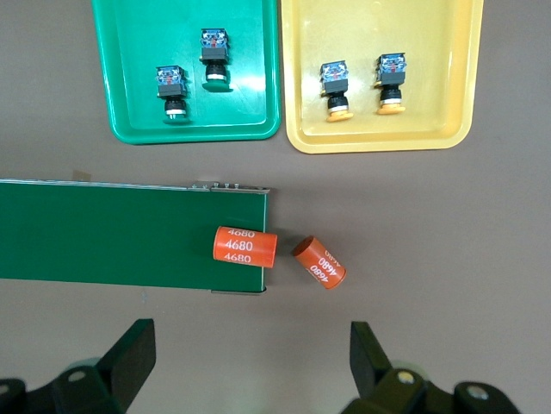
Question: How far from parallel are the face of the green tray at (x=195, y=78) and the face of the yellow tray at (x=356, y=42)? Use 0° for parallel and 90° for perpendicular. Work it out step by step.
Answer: Normal (right, down, forward): x=-0.03, y=0.23, z=-0.97
Other normal: x=-0.03, y=0.24, z=-0.97
Result: 1 deg

